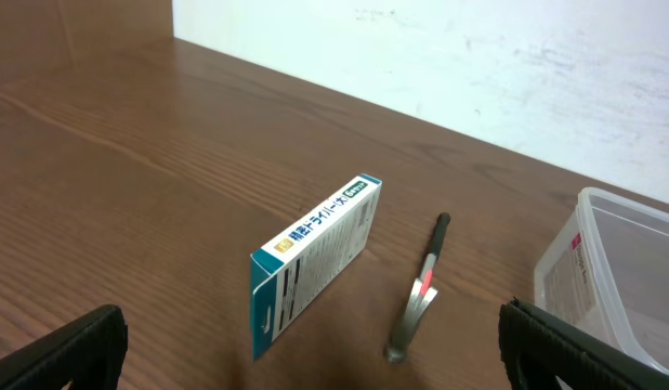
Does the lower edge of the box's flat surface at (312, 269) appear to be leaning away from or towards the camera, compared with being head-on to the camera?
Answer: away from the camera
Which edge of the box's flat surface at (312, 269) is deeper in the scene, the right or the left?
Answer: the right edge
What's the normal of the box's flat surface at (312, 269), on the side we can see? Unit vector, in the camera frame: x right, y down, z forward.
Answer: (0.82, 0.42, -0.39)
